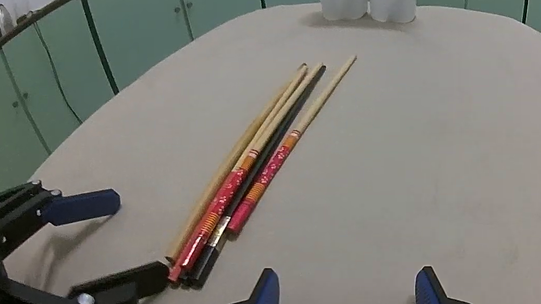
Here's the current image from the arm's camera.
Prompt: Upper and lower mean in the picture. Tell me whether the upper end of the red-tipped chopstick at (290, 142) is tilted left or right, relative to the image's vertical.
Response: right

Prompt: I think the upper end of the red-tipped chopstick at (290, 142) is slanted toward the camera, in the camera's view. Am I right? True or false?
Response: false

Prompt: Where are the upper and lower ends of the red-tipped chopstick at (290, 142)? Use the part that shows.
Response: (356, 56) and (229, 231)

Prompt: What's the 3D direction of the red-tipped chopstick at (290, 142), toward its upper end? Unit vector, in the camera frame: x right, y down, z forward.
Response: x=0.45, y=-0.60, z=0.66

